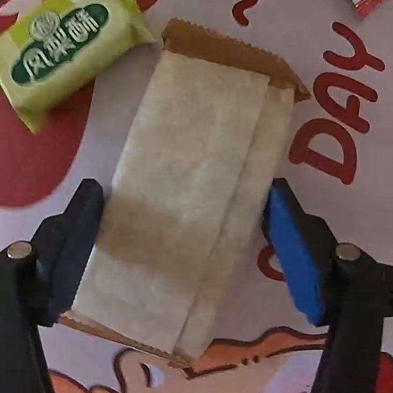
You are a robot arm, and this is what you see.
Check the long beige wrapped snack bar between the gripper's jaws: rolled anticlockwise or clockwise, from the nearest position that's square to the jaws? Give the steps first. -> Ends: upper (225, 63); lower (136, 354)
Axis, lower to upper (right, down, forward): [0.28, -0.96, -0.05]
Fingers: [-0.06, -0.52, 0.85]
Result: clockwise
